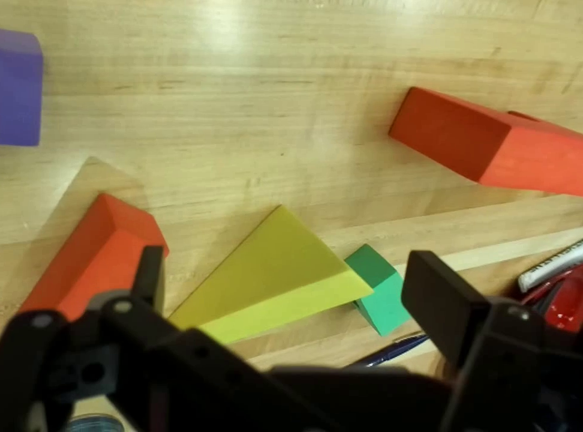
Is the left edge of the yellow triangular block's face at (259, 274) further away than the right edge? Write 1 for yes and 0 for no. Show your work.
Normal (right, down, forward): [-0.51, -0.45, -0.74]
Result: 1

